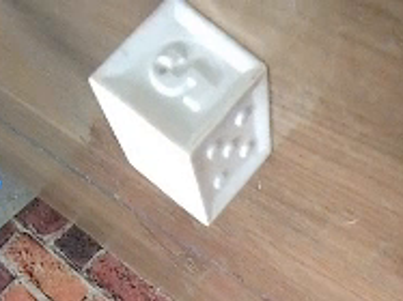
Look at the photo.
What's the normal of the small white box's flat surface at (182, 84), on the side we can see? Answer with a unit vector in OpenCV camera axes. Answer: [-0.22, -0.49, -0.85]
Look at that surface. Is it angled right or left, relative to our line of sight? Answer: left
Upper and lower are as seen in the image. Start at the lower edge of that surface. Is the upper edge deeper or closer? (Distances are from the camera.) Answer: deeper
